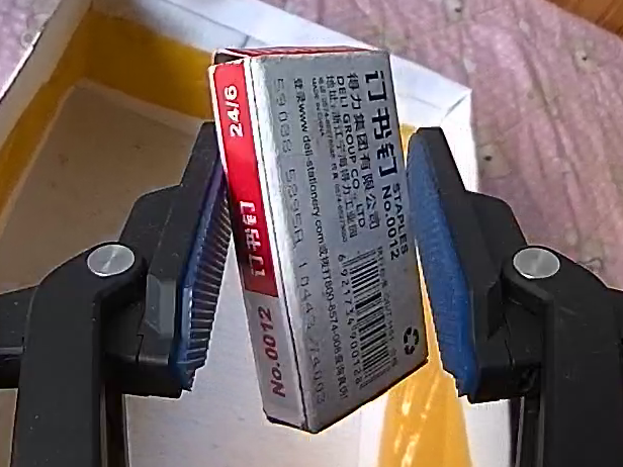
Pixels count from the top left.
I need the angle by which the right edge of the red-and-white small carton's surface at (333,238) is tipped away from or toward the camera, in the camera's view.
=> 42 deg away
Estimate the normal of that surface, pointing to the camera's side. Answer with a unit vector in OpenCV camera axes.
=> [0.65, 0.06, -0.76]
